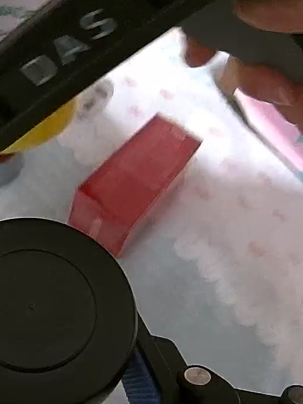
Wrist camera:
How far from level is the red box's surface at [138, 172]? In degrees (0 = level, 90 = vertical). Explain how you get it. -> Normal (right, down, forward): [0.34, -0.54, -0.77]
Up: [0.33, -0.57, -0.76]
Result: 2°
